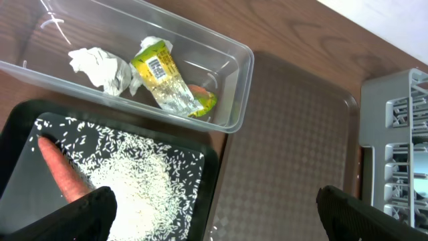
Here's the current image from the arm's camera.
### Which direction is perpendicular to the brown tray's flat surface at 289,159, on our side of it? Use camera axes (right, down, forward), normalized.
[0.33, -0.16, -0.93]

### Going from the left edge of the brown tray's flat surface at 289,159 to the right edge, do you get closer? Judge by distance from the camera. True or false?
false

